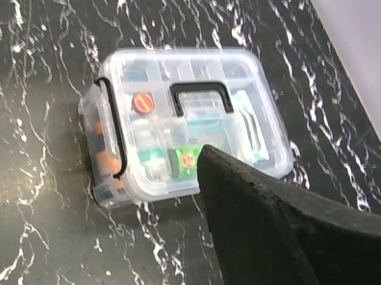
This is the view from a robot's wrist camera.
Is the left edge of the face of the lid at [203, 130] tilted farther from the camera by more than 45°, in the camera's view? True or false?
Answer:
false
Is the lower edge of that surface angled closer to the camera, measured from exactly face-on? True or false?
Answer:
true
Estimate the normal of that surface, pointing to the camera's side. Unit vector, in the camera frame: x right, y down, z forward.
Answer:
x=0.55, y=-0.24, z=-0.80
